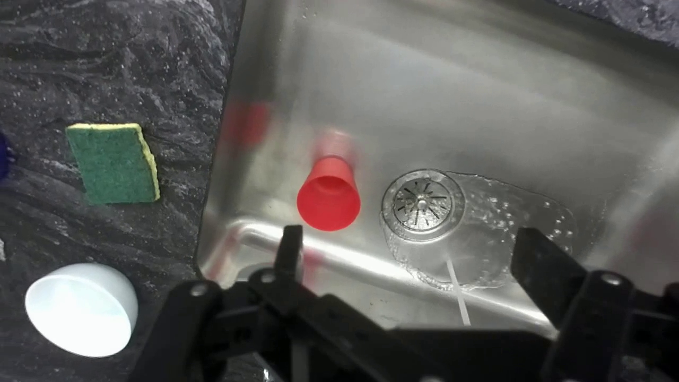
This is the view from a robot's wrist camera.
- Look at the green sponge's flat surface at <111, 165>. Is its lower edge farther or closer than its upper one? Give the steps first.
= Normal (right, down, forward): x=-0.04, y=0.40, z=-0.92
Result: Farther.
